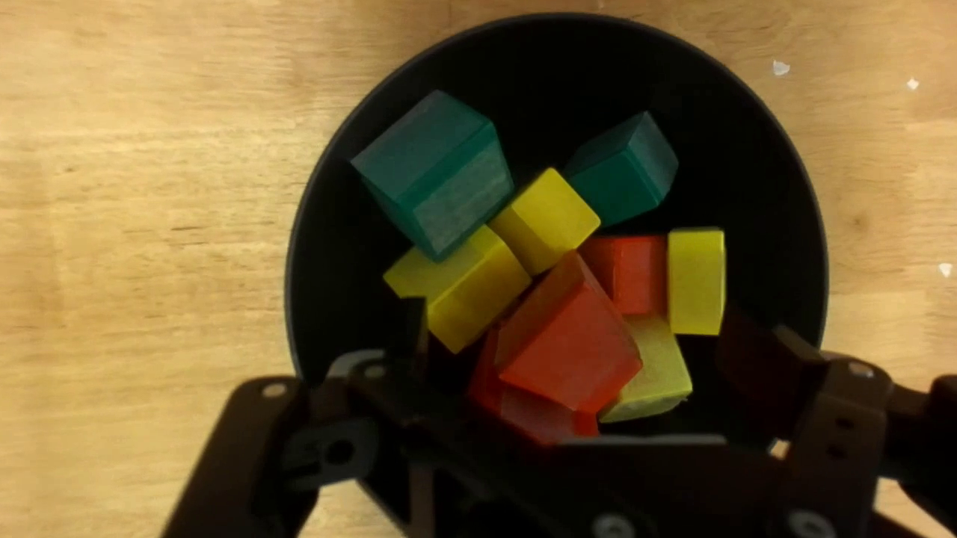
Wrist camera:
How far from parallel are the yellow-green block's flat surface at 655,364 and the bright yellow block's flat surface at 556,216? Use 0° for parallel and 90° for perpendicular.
19 degrees.
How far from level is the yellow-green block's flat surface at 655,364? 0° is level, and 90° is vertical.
19 degrees.
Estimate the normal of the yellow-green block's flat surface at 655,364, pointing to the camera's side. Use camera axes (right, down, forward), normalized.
x=-0.03, y=-0.22, z=-0.98
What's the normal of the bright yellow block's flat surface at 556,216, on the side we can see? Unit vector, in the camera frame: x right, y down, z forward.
x=0.07, y=0.09, z=-0.99
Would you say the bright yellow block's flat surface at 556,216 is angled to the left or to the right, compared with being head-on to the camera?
To the right.
